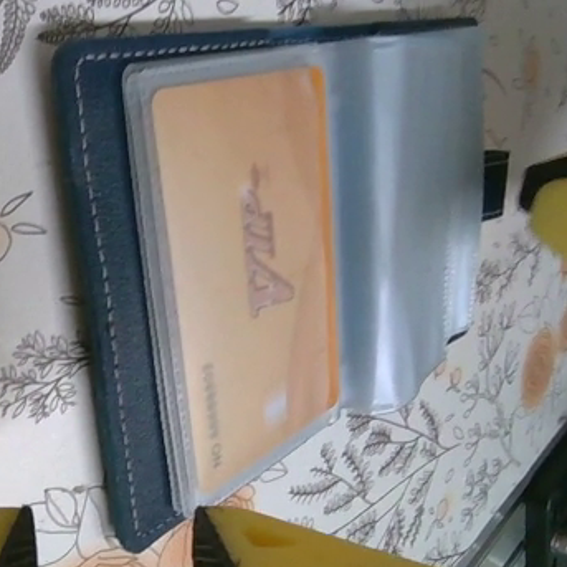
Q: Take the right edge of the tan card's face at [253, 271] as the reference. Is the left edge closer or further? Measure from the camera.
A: closer
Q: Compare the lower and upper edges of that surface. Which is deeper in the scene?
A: the lower edge
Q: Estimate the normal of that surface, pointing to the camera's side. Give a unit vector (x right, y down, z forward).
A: [0.80, 0.13, -0.59]
